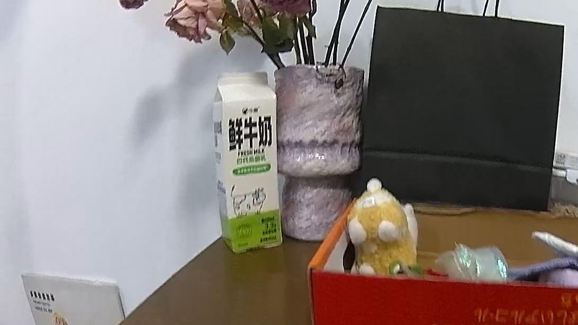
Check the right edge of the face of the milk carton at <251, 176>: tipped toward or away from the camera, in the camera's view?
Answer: away from the camera
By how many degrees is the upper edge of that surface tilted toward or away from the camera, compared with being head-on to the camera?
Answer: 7° toward the camera
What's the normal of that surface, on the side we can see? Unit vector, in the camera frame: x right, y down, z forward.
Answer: (0.34, 0.10, -0.93)
